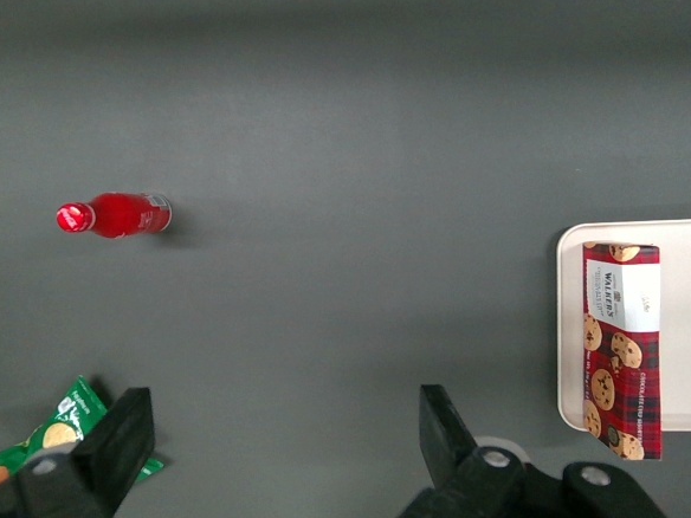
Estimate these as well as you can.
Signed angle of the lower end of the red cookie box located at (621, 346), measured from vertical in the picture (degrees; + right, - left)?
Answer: 1
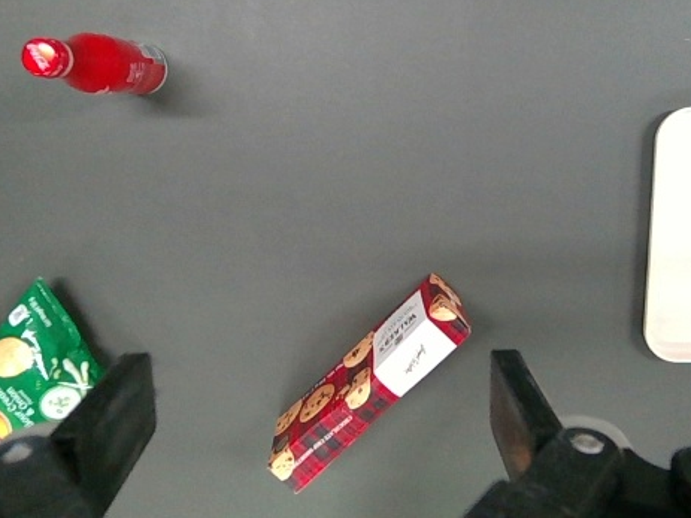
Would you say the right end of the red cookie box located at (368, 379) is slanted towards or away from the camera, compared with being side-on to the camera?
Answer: towards
